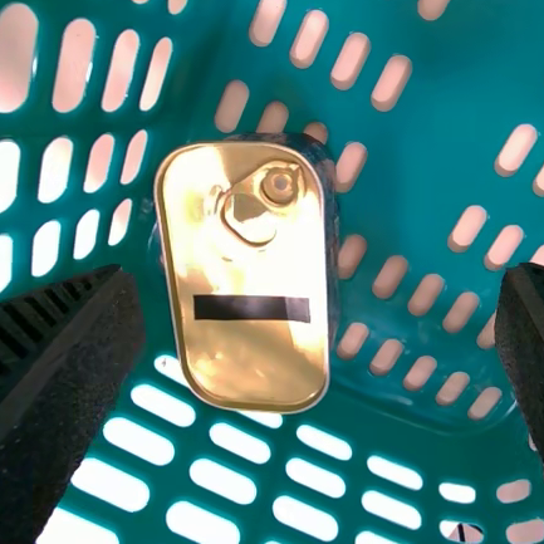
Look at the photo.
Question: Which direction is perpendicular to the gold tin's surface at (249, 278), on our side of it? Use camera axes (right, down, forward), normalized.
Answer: [-0.29, 0.39, -0.87]

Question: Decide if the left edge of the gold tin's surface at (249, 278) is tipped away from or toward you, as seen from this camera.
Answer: Away

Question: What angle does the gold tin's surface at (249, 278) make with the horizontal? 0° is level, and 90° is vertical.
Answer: 4 degrees

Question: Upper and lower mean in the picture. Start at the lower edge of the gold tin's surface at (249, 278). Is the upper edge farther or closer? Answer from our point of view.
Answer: Closer

